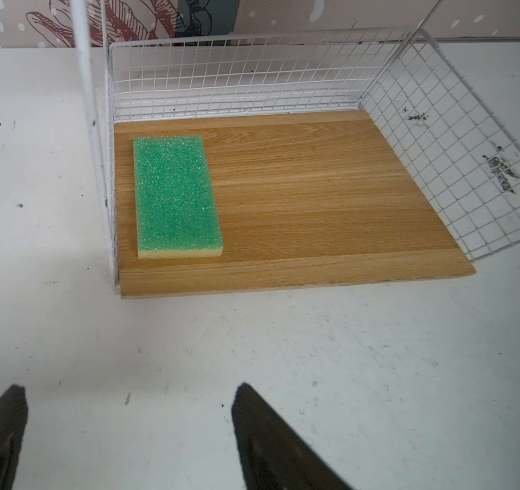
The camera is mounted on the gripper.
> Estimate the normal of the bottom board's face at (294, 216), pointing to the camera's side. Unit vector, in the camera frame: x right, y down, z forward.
x=0.37, y=-0.48, z=-0.80
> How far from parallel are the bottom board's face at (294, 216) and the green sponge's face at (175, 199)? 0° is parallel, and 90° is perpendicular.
1°
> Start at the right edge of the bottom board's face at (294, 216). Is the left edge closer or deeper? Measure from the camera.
Closer
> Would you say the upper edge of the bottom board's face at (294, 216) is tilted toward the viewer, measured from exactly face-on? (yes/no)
No
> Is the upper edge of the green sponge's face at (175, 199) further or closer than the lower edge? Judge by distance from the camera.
Further
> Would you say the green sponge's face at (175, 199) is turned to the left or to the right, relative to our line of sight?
Right
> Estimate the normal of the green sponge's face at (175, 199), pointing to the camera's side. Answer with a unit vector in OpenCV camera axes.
x=0.38, y=-0.47, z=-0.80
